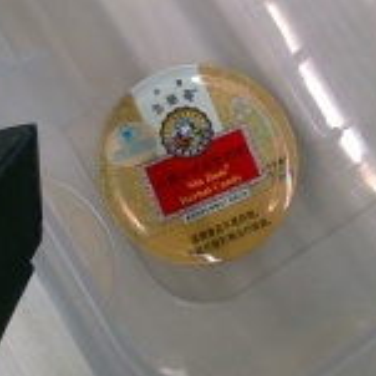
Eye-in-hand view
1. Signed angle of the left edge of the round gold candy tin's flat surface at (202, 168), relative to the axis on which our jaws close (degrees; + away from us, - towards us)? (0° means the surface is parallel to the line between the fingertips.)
-1
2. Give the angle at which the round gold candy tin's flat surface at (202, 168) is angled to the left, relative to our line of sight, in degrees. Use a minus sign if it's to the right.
-4
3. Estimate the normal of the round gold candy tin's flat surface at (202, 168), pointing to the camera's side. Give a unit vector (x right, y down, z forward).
(0.04, 0.02, -1.00)
